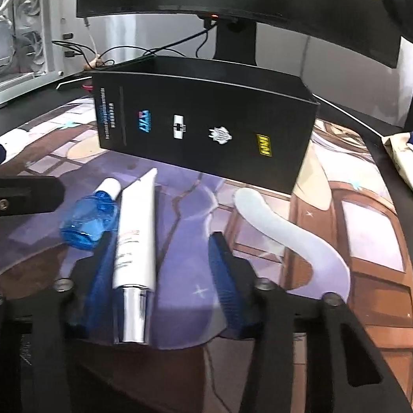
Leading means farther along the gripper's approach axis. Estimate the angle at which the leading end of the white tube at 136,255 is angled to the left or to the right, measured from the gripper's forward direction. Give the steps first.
Ends: upper 140,167; lower 133,343
Axis, lower to upper (right, down, forward): x=-0.18, y=-0.67, z=0.72
Fingers: x=-0.17, y=-0.36, z=0.92
Result: Left by 2 degrees.
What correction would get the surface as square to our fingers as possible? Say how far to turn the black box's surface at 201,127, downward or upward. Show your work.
Normal (right, down, forward): x=-0.28, y=0.61, z=-0.74
Fingers: x=-0.17, y=-0.36, z=0.92
Result: Turn it up by 21 degrees.
